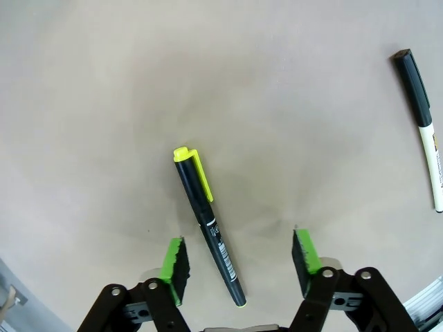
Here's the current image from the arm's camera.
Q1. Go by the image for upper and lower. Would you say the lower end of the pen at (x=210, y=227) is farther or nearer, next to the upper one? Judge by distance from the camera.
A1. farther

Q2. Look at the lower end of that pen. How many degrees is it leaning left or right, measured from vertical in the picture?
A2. 20° right

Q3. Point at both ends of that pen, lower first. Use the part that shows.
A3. (x=240, y=307) and (x=182, y=146)

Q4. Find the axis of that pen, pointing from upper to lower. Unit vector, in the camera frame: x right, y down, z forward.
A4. (0.27, 0.91, 0.32)

